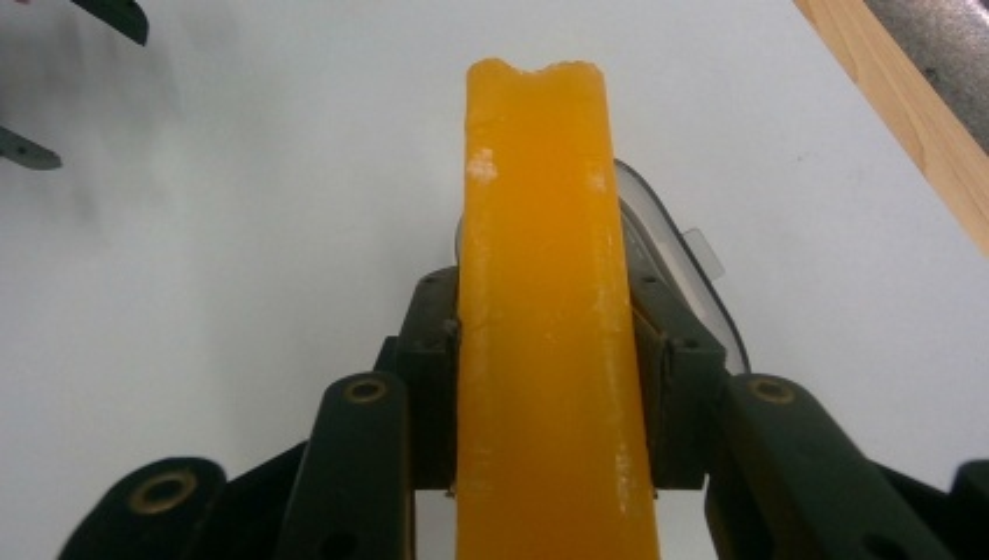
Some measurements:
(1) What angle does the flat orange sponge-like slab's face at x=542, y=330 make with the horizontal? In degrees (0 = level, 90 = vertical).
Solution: 3 degrees
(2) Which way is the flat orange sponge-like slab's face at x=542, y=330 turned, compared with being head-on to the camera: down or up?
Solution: Up
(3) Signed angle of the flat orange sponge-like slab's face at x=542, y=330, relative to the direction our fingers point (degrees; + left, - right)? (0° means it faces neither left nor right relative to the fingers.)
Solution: 4
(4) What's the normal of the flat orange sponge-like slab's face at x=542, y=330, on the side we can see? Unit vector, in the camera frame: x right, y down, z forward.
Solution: x=-0.05, y=-0.35, z=-0.93
